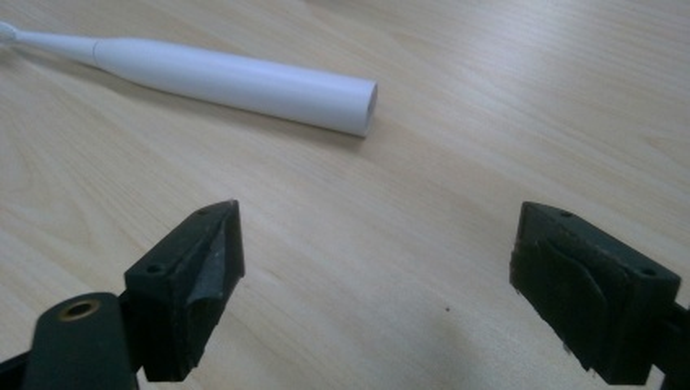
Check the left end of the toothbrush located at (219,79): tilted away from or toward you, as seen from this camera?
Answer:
away
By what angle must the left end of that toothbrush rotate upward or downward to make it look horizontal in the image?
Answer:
turn it 13 degrees down
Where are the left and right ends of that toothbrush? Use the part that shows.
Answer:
(0,29) and (373,112)
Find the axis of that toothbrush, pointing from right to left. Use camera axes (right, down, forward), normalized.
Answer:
x=-0.96, y=-0.25, z=0.15
